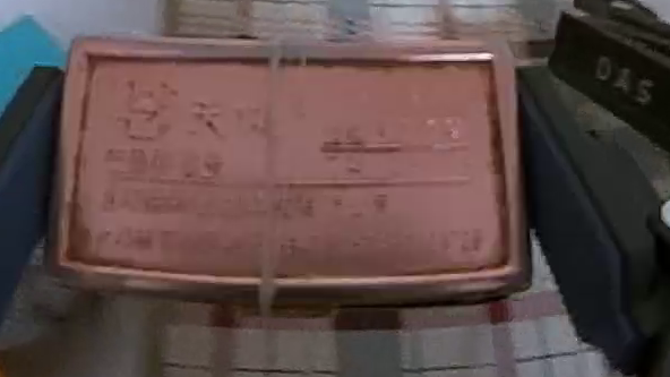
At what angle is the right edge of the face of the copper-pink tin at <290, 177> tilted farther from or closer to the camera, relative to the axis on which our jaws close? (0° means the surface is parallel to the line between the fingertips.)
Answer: 3° closer.
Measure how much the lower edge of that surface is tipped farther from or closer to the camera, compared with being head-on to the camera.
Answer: 15° closer.
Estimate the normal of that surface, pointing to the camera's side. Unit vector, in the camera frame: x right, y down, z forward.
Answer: [0.03, -0.24, -0.97]
